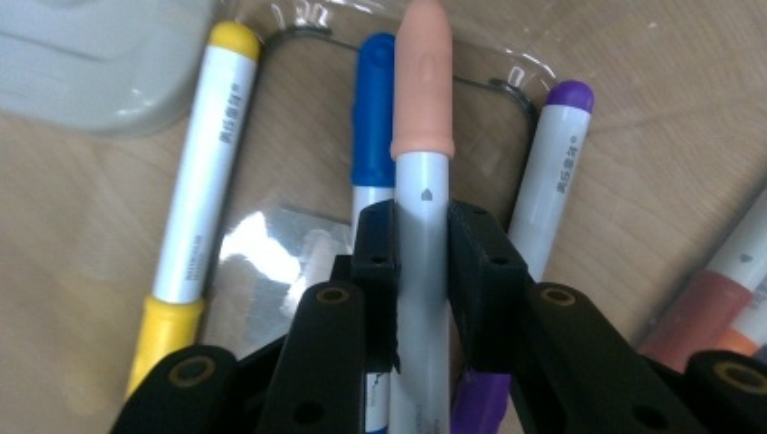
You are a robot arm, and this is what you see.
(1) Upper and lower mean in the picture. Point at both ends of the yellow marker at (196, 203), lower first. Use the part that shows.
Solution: (154, 393) and (238, 24)
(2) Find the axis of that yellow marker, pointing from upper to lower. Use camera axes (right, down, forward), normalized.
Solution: x=-0.26, y=0.96, z=0.09
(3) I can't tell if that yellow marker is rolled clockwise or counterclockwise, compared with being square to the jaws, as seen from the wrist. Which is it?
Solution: CW.
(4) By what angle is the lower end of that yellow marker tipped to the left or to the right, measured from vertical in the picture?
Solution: 13° left.
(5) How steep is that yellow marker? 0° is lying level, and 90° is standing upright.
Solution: 0°.
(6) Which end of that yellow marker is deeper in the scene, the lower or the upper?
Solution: Lower.
